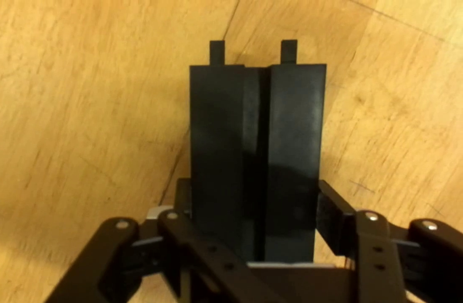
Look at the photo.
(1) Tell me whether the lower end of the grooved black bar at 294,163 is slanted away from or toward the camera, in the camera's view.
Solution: away from the camera
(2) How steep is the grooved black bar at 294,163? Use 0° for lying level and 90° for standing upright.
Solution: 5°
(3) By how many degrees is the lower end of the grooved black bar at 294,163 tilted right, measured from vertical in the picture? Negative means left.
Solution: -4
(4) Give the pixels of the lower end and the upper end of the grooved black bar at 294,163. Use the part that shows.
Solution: 287,264 and 300,64
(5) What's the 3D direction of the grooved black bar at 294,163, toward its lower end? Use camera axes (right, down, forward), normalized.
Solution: (-0.02, 0.98, 0.20)
